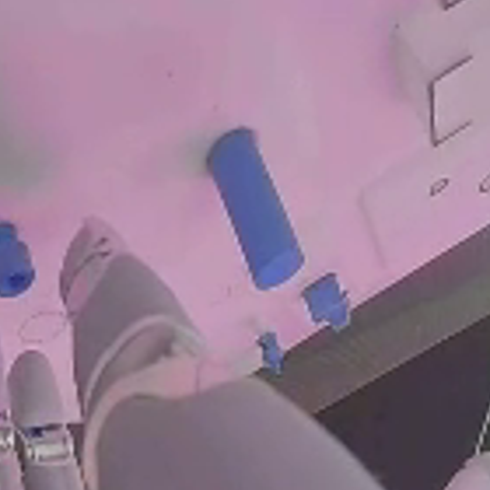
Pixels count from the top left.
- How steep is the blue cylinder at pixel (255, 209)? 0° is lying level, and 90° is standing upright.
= 87°
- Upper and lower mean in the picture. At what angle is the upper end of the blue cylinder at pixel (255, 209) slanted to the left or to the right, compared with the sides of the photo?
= 22° left
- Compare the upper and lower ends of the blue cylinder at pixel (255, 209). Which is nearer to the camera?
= lower
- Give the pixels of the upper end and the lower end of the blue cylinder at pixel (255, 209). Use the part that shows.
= (224, 135) and (283, 282)
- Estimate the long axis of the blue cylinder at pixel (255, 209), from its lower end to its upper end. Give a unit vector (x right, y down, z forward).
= (-0.37, -0.80, 0.47)
